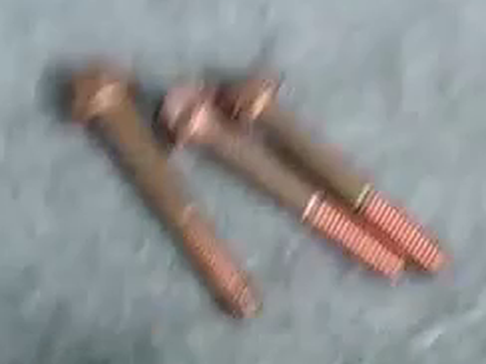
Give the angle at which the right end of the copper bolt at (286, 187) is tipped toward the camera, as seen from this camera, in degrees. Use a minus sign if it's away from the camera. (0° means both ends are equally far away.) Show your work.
Ends: right (399, 273); left (167, 95)
Axis, left to right (right, down, forward): (0.80, 0.60, -0.08)
Result: 2
